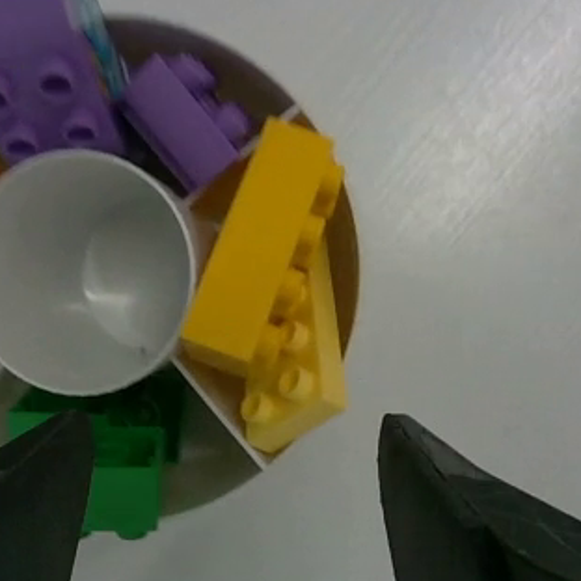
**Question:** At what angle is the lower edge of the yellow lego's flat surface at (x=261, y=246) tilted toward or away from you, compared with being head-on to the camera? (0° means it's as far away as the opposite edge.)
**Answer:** 17 degrees toward me

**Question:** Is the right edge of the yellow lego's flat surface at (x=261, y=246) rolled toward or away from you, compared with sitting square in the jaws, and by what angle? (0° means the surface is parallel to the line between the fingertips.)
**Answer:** 2 degrees away from me

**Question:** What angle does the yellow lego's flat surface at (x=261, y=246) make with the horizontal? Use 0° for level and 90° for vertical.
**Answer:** 15 degrees

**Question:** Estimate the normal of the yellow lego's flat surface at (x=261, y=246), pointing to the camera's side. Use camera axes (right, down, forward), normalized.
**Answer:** x=0.07, y=-0.23, z=-0.97

